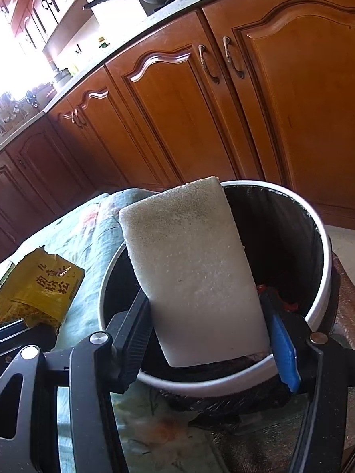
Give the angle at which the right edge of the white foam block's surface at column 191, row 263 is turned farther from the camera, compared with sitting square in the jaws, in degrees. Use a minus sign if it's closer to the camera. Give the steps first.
Normal (right, down, forward): [-0.27, -0.07, -0.96]
Line between the fingertips: [0.99, 0.00, -0.11]
Result: -9
